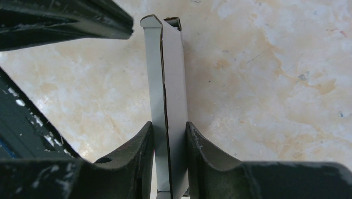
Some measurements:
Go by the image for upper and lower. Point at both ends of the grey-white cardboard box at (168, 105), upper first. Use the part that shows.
(160, 14) and (176, 198)
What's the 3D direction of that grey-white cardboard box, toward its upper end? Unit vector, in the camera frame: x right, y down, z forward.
(-0.08, -0.99, -0.13)
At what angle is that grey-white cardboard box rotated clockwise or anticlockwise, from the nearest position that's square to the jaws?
anticlockwise by 6°
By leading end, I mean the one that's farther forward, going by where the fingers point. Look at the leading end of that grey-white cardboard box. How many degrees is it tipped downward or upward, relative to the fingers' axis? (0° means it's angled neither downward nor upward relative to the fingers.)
upward by 48°
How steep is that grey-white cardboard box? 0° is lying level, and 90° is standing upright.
0°
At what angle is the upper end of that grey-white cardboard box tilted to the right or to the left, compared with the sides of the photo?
to the left by 5°
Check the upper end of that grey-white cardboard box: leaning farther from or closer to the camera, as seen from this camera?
closer to the camera
